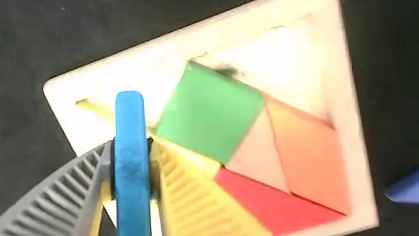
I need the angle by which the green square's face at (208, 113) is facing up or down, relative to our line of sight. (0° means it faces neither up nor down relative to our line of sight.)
Down by 28 deg.
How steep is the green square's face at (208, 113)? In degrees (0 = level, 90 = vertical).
1 deg.
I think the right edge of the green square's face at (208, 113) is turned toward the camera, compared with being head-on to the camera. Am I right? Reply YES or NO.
NO
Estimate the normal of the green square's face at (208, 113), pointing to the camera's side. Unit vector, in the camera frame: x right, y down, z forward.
x=0.13, y=0.47, z=-0.87
